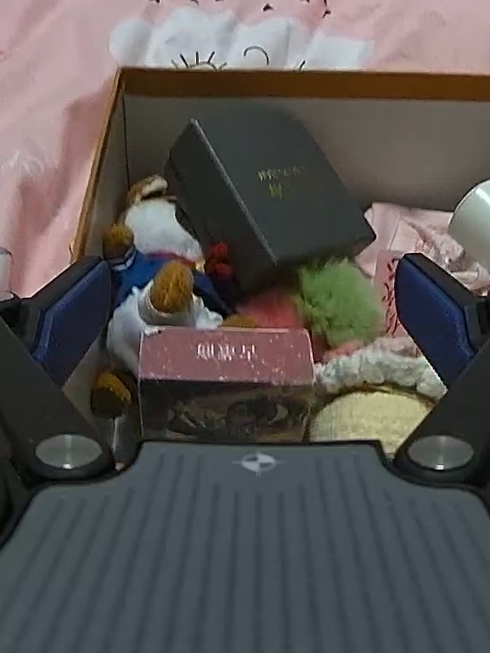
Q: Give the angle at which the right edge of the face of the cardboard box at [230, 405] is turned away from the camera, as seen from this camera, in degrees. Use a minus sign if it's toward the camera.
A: 0
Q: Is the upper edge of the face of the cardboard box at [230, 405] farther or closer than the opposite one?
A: closer
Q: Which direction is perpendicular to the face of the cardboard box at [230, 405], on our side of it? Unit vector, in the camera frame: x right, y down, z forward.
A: x=0.02, y=0.71, z=-0.70
